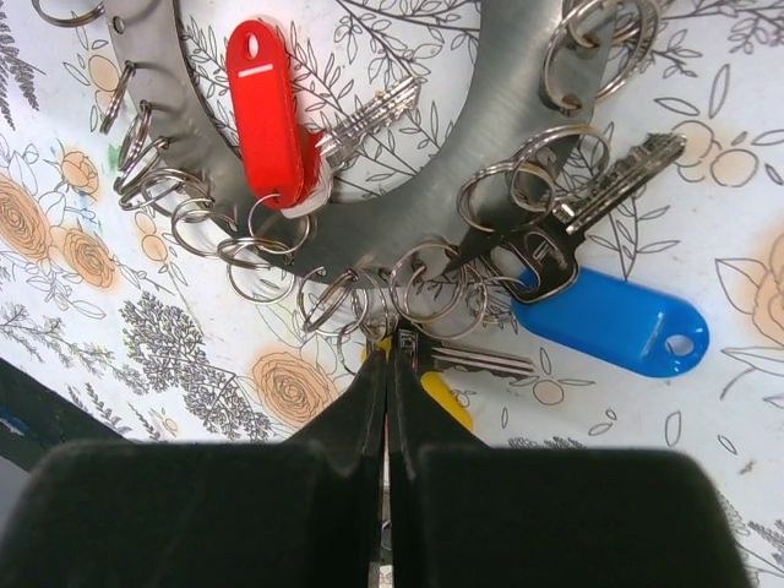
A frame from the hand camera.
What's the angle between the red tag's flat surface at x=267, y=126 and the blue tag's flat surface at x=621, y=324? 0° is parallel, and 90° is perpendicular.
2 deg
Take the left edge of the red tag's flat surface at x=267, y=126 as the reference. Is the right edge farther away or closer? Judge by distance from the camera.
closer
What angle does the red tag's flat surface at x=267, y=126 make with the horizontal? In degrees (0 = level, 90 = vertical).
9 deg
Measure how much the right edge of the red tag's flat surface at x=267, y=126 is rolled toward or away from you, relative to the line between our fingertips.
toward by 22 deg
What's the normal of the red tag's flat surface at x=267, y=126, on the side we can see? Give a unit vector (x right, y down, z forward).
[-0.37, 0.31, -0.87]
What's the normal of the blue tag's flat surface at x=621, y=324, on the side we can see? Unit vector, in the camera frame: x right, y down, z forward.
[-0.41, 0.31, -0.86]
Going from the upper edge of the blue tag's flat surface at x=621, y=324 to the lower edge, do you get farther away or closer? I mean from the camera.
farther away
